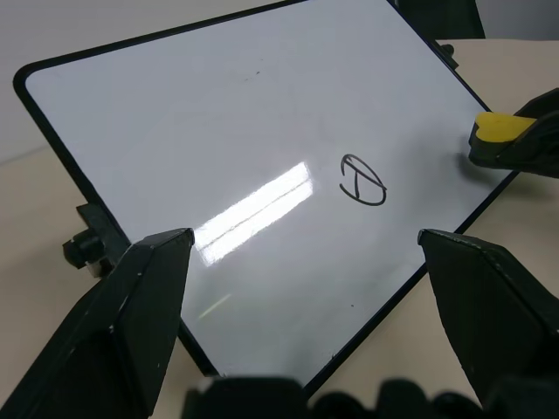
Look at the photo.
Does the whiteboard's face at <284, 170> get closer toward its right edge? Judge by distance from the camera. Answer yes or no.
No.
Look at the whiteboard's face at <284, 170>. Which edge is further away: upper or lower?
Upper.
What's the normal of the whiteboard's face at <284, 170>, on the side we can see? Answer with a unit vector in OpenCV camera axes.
x=0.32, y=-0.39, z=-0.86
